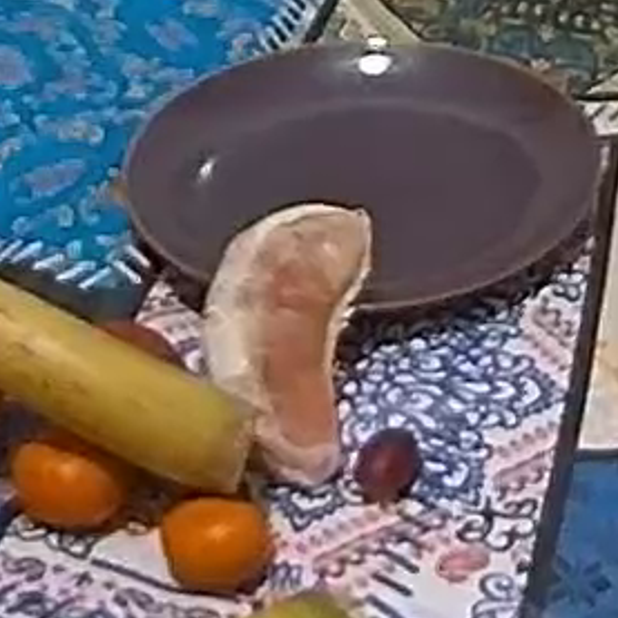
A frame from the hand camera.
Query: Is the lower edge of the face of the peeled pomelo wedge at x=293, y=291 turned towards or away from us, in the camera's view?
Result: Towards.
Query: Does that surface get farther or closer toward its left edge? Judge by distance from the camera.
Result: Closer.
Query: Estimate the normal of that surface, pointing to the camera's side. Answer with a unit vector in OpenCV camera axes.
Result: [0.16, -0.15, -0.98]
